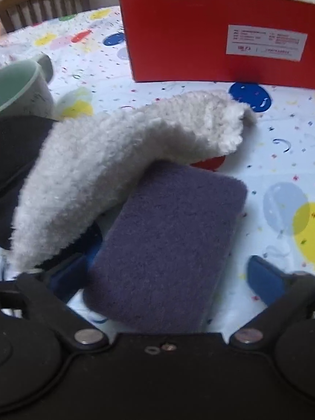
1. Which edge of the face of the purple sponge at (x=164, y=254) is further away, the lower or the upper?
upper
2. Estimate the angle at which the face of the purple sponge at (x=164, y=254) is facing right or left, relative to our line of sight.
left by 2 degrees
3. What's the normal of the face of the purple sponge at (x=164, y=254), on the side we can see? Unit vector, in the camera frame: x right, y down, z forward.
[-0.06, -0.46, -0.89]
